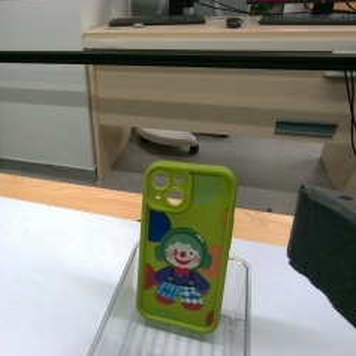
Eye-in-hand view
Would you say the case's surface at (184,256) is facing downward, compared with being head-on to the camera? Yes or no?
Yes.
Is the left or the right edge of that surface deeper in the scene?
Left.
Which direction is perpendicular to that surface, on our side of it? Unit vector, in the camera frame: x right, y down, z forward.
[-0.14, 0.22, -0.97]
